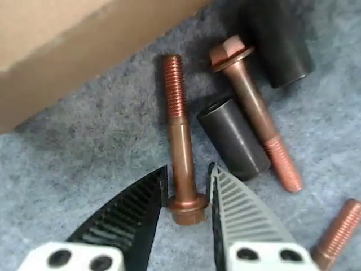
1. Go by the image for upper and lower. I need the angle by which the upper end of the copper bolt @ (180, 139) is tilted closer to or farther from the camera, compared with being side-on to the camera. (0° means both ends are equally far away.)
7 degrees closer to the camera
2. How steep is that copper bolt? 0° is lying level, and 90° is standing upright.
7 degrees
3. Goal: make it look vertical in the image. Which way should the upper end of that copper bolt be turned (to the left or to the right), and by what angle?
turn it 6 degrees to the right
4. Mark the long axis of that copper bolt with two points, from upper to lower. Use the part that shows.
(170, 54) and (189, 224)
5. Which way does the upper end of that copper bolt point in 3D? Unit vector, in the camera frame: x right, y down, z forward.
[-0.11, -0.99, -0.09]
